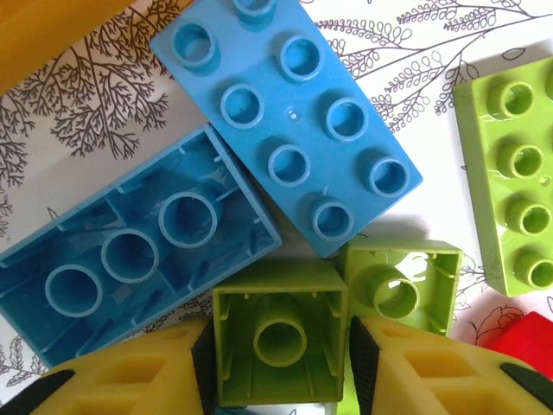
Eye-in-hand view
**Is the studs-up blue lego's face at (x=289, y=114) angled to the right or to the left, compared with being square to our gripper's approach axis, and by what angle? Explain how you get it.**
Normal (right, down, forward): [0.05, 0.17, -0.98]
Fingers: [0.01, -0.43, 0.90]
Result: 4 degrees right

